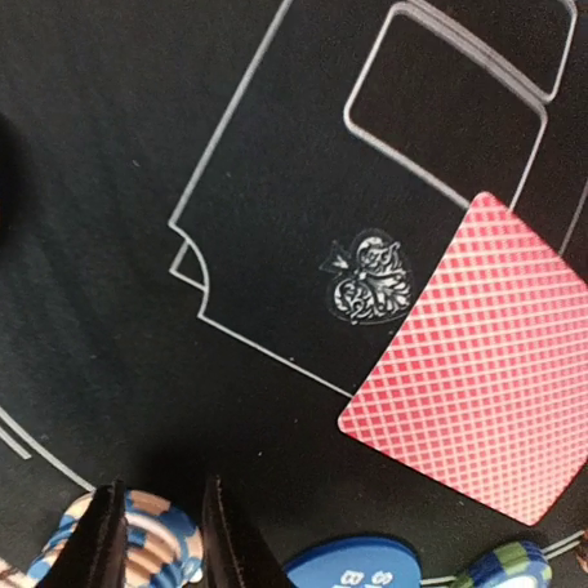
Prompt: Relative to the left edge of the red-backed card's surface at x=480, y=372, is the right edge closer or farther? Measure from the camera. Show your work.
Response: Normal (right, down, forward): (0.14, 0.22, -0.97)
Result: Farther

